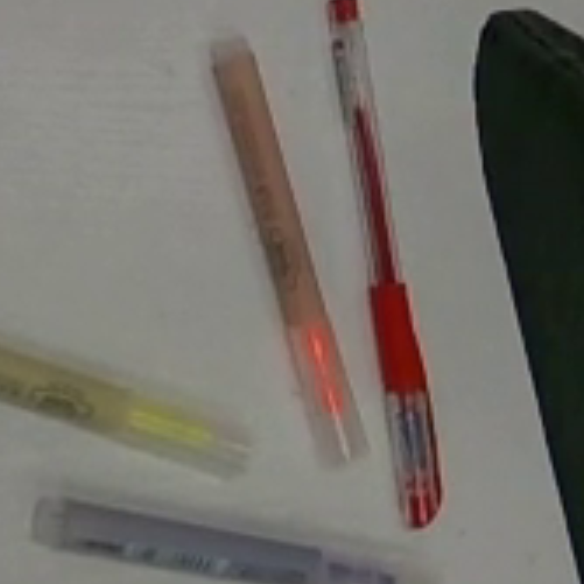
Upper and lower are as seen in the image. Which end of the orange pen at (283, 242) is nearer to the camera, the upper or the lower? The upper end.
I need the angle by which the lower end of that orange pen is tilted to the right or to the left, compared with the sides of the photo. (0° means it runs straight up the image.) To the right by 16 deg.
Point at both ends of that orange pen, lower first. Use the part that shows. (344, 462) and (227, 39)
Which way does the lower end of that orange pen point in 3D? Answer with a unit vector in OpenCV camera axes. [0.25, 0.94, 0.24]
